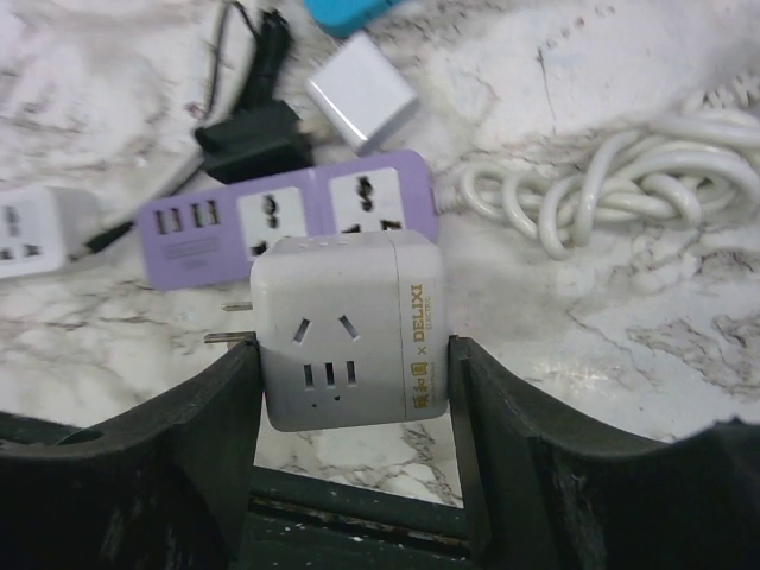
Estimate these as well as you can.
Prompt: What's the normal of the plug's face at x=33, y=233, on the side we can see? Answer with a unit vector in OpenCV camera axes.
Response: (-0.19, 0.11, -0.98)

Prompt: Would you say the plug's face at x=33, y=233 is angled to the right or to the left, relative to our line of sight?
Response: to the left

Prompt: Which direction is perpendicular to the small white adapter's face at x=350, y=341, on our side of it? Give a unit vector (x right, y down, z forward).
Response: (0.05, 0.21, -0.98)

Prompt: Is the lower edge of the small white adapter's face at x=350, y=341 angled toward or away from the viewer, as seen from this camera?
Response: away from the viewer

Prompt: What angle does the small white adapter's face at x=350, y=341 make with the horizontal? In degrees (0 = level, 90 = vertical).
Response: 15 degrees

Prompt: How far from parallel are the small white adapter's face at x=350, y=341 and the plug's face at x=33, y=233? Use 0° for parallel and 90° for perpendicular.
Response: 15 degrees

